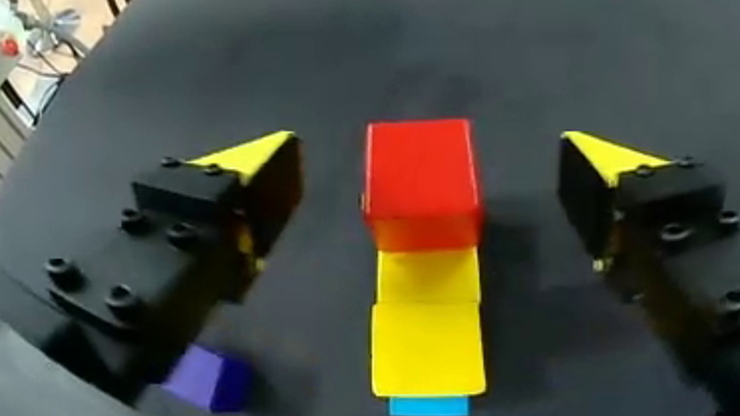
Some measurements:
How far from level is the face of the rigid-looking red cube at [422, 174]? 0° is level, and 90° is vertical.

1°

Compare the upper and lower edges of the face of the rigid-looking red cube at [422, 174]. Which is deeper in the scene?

upper

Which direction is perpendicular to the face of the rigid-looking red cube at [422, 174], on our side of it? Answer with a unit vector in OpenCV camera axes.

x=-0.17, y=-0.40, z=-0.90

